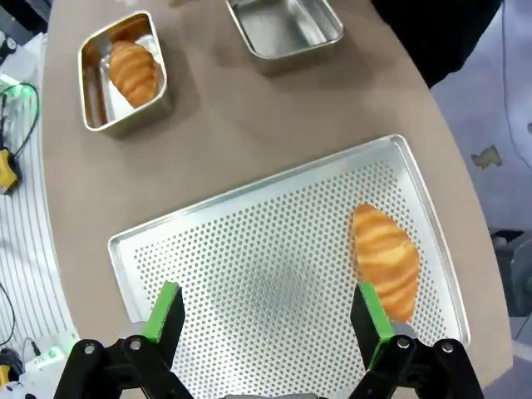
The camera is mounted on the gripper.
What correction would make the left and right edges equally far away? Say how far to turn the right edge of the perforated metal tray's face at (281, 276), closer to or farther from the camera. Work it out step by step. Normal (right, down, forward): x=-0.06, y=-0.16, z=-0.98
Result: Turn it 1 degree farther from the camera.
